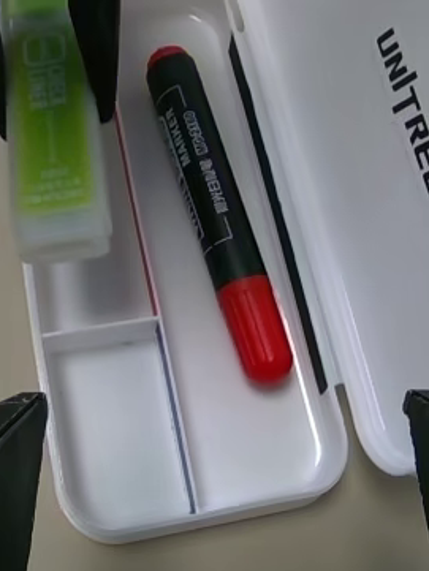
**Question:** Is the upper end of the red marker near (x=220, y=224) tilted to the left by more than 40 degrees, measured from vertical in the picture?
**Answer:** no

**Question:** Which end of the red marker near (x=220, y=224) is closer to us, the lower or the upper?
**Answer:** the lower end

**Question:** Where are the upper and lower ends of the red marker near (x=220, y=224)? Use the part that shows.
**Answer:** (x=161, y=48) and (x=274, y=383)

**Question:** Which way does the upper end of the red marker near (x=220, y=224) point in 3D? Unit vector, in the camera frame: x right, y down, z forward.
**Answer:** [-0.30, -0.90, 0.33]

